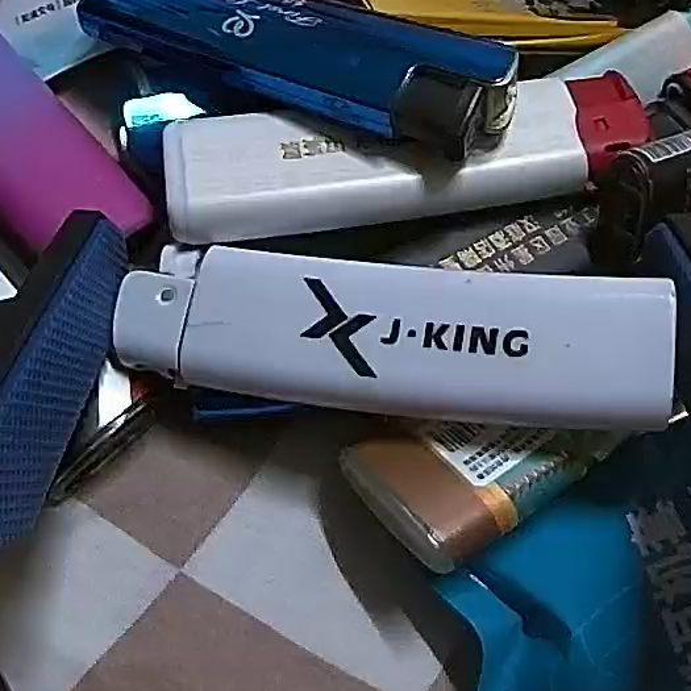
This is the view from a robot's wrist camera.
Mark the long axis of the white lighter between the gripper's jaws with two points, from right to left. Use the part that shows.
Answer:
<682, 354> and <116, 305>
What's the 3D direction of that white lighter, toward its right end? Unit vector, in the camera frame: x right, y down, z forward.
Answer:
(0.97, 0.10, -0.20)
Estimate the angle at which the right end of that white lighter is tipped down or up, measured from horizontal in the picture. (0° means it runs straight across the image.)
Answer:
down by 5°
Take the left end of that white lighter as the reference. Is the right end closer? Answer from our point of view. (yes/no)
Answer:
yes
